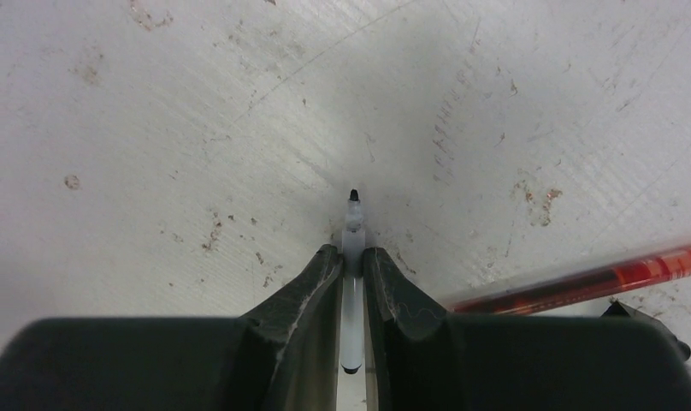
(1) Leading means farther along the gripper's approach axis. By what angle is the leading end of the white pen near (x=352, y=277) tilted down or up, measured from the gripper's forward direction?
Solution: up by 58 degrees
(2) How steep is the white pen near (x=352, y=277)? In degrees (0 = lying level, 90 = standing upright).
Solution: 4 degrees
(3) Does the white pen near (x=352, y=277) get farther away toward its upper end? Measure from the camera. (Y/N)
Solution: N
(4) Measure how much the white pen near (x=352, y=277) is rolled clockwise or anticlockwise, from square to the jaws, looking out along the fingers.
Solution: clockwise by 1 degree
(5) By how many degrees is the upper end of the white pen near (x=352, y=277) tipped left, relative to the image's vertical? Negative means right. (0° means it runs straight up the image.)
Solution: -1
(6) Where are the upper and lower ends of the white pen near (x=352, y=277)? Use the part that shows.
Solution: (x=354, y=189) and (x=351, y=373)
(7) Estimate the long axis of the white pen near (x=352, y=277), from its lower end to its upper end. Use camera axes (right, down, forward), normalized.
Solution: (0.01, -0.95, -0.32)
